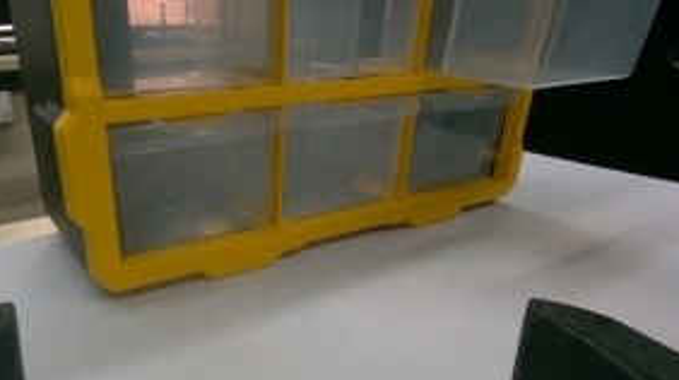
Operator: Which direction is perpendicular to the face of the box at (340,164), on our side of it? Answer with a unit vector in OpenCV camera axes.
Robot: [0.64, 0.29, -0.71]
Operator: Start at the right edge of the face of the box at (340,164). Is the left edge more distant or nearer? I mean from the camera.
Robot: Nearer
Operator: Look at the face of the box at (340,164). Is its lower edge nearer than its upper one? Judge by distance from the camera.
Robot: No
